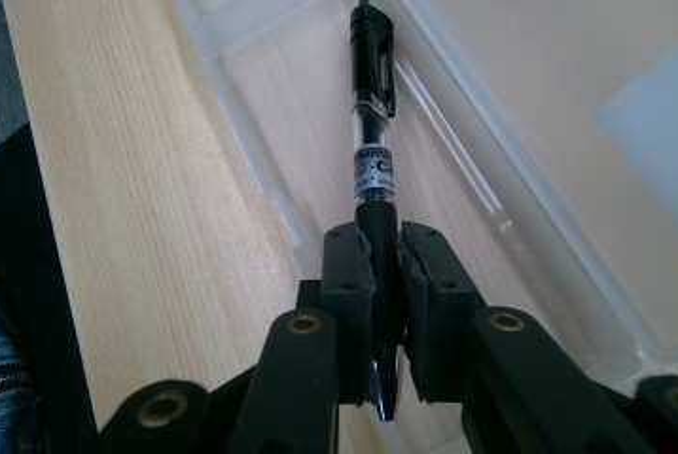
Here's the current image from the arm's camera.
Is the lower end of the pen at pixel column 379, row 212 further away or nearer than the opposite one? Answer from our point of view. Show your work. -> Ends: lower column 392, row 418; upper column 365, row 0
Axis, upper to lower (right, down, forward): [0.03, 0.95, -0.31]
Result: Nearer.
